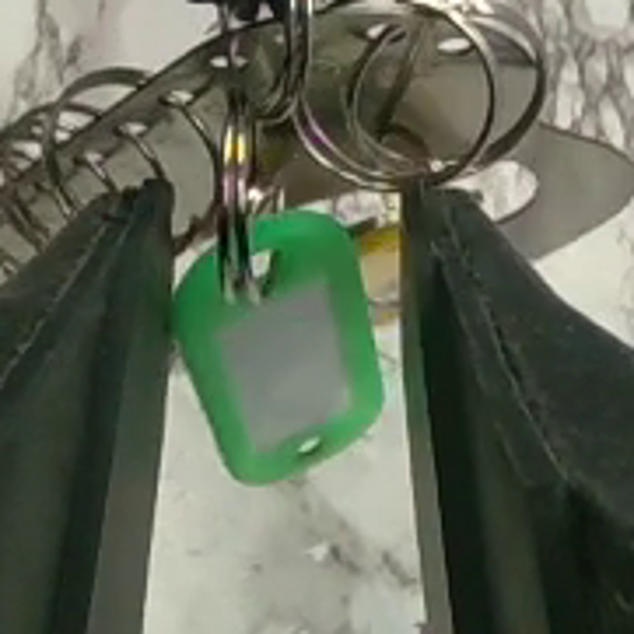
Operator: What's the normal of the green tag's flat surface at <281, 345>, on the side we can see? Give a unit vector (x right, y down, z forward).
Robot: x=0.22, y=0.48, z=-0.85
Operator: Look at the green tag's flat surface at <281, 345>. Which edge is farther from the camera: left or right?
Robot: Right
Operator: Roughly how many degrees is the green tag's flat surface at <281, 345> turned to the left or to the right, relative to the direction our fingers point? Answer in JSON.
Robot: {"direction": "right", "degrees": 16}
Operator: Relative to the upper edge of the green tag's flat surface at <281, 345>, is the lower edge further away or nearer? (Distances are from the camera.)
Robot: Further away
